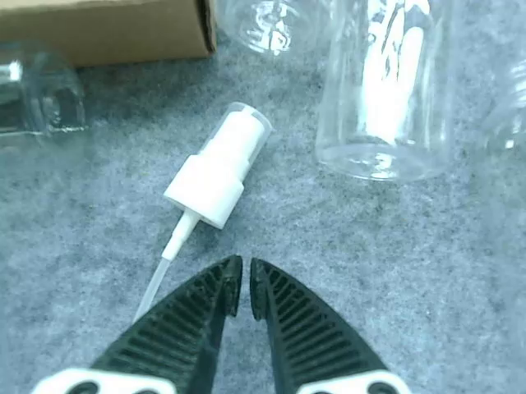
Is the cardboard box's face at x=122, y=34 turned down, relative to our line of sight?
yes

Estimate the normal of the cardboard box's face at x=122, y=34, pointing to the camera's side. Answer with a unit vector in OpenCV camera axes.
(0.12, 0.99, -0.05)

